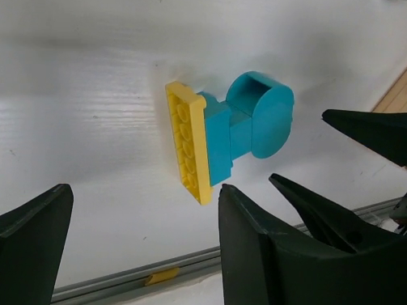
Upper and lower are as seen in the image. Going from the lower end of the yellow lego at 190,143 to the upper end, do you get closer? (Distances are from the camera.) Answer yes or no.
yes
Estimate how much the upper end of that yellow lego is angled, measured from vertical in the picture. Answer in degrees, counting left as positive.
8
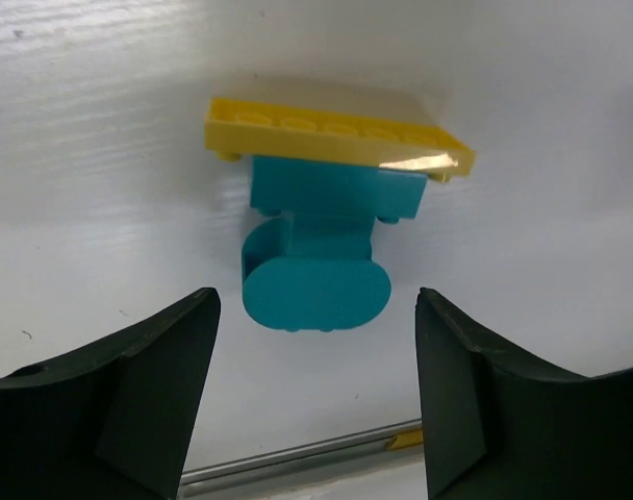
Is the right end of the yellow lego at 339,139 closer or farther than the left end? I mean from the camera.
farther
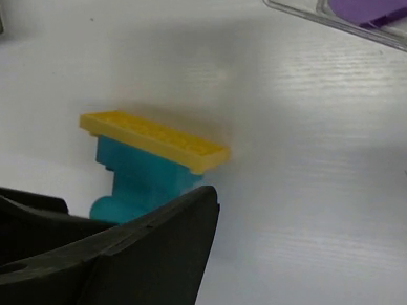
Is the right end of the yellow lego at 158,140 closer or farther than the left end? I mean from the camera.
closer
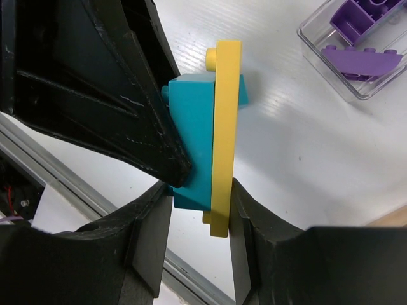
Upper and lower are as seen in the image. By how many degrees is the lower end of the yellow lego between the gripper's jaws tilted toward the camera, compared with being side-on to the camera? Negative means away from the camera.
-15
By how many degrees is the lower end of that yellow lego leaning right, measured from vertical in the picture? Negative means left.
-4
